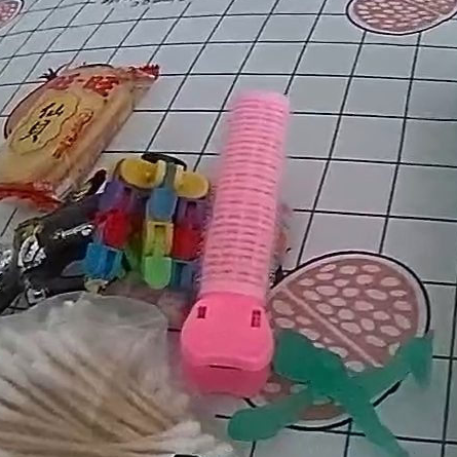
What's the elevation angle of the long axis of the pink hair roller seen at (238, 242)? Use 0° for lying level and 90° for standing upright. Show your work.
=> Ends: upper (262, 91); lower (223, 395)
Axis, lower to upper (right, down, forward): x=0.12, y=-0.85, z=0.52
Up: x=-0.25, y=-0.64, z=-0.73
Result: 8 degrees
